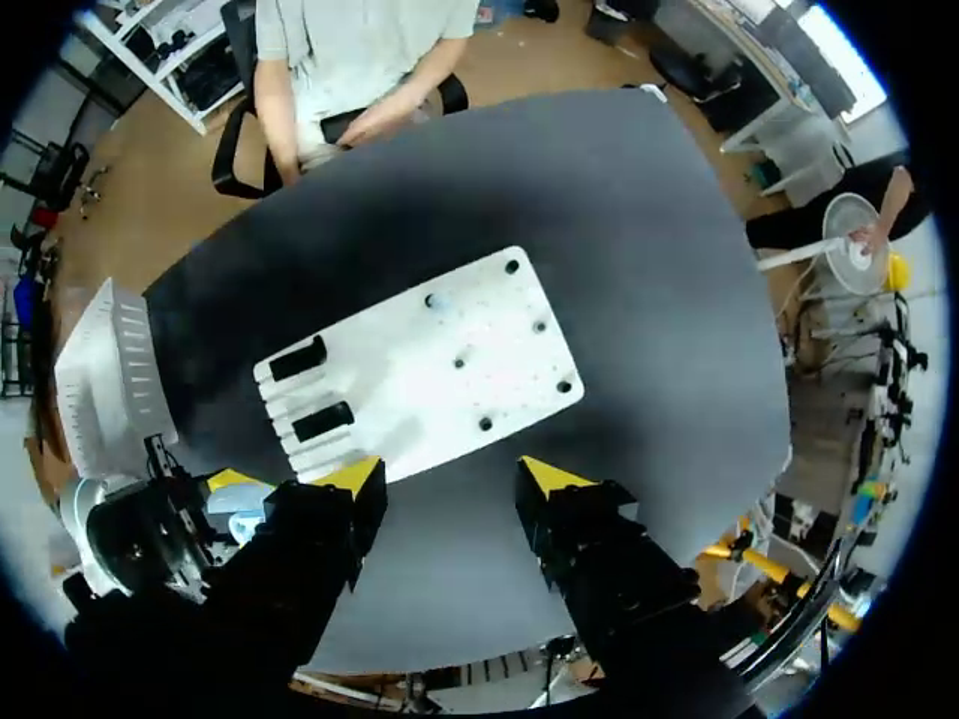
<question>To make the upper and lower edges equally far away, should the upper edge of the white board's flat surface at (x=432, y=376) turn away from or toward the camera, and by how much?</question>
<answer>turn it 3° away from the camera</answer>
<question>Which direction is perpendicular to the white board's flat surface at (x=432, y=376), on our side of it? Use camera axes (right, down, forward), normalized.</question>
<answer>x=0.09, y=0.01, z=-1.00</answer>
